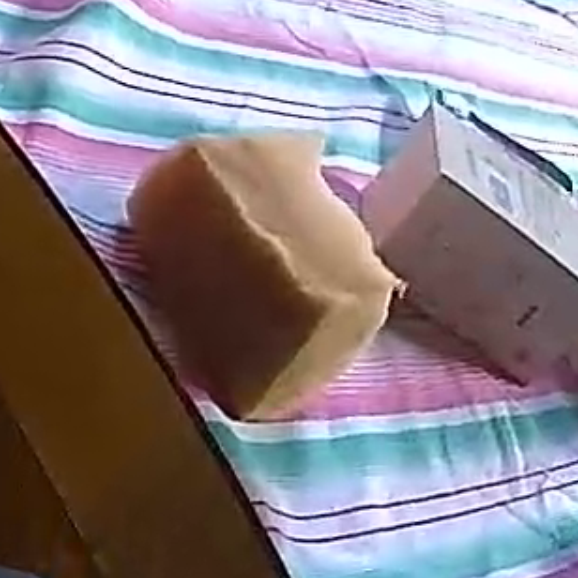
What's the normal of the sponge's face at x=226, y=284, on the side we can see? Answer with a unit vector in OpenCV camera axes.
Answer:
[-0.60, 0.14, -0.79]
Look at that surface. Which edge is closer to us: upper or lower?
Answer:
upper
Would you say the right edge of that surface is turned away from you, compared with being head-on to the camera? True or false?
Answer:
false
